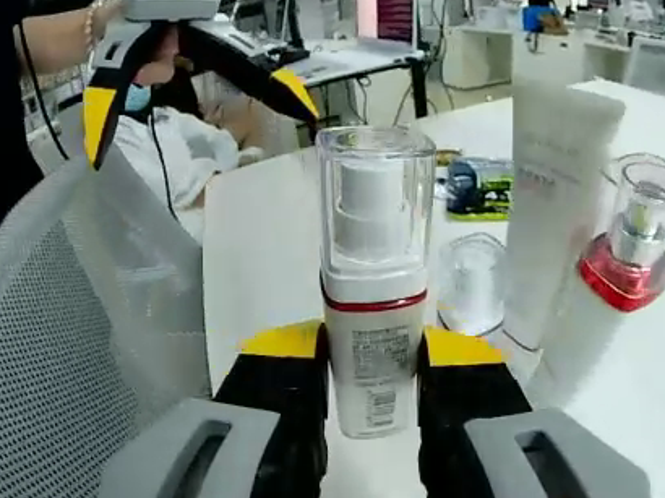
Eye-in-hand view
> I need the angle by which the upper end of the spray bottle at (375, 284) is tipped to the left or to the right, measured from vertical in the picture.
2° to the right.
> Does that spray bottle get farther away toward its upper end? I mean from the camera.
Nope.
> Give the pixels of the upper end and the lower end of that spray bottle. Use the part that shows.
(380, 127) and (370, 439)
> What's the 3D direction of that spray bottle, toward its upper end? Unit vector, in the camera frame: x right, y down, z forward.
(-0.02, -0.88, -0.47)
